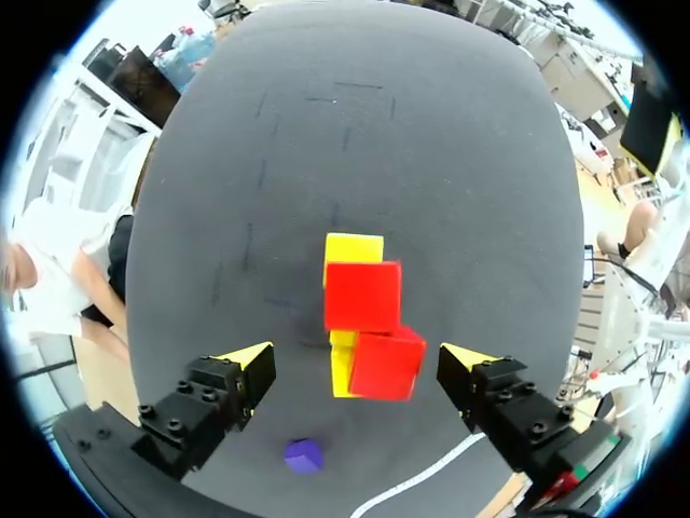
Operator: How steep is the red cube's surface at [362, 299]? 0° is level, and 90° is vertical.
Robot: 2°
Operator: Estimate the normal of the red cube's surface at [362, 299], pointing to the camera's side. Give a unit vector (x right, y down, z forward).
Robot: (0.01, -0.05, -1.00)
